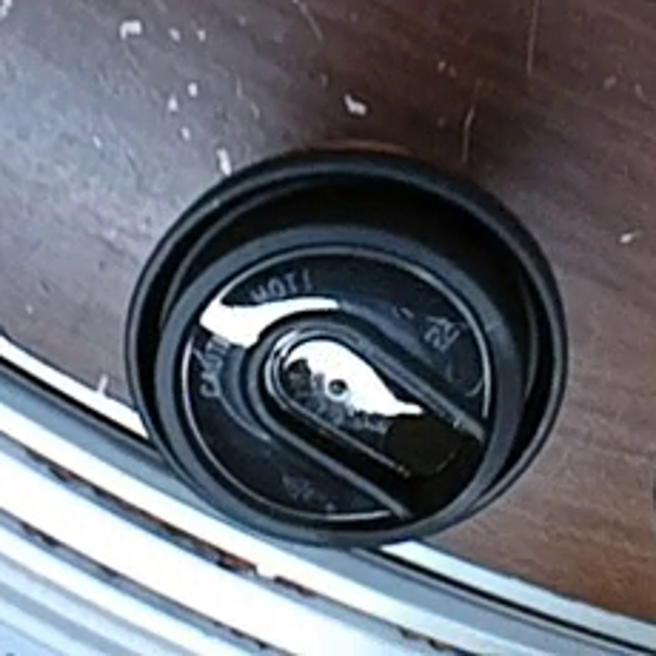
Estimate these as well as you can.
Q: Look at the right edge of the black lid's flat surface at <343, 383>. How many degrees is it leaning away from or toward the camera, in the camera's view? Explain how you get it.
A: Normal (right, down, forward): (-0.12, 0.34, -0.93)
Result: toward the camera by 6 deg
